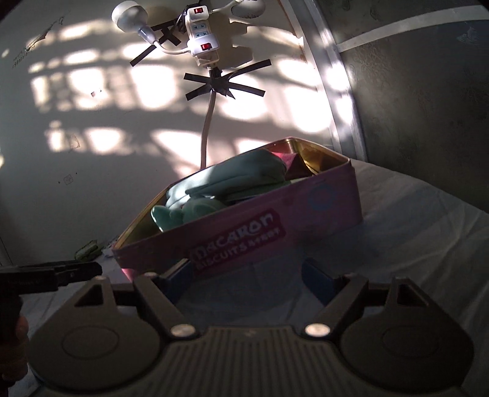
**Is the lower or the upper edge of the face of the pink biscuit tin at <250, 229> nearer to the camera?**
the upper edge

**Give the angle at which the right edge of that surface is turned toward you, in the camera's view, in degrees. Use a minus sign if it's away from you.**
-4

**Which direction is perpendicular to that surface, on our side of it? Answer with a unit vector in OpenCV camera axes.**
x=0.04, y=0.36, z=-0.93

